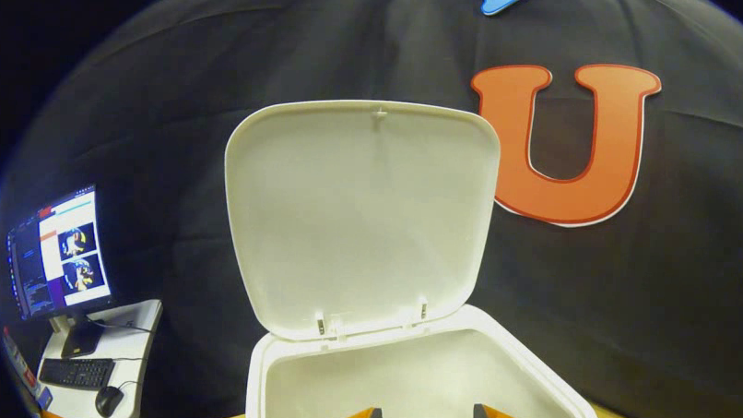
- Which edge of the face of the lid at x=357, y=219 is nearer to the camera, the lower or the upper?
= upper
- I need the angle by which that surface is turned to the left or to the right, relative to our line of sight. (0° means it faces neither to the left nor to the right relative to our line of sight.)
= right by 8°
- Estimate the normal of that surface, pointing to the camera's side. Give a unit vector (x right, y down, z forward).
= x=0.18, y=0.27, z=-0.95
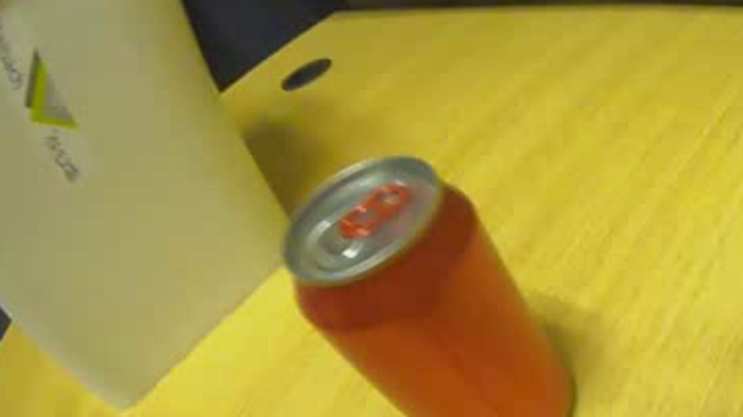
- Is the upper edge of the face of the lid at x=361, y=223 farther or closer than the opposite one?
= farther
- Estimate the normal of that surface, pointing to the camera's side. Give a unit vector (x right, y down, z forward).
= x=-0.42, y=-0.67, z=-0.61
